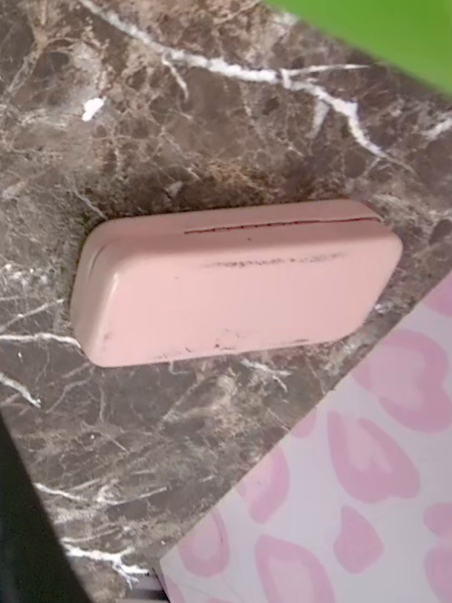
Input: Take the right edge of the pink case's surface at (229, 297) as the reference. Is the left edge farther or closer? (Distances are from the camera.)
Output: closer
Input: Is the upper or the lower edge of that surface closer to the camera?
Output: upper
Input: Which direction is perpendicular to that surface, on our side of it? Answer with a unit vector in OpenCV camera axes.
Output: x=0.54, y=0.66, z=-0.52
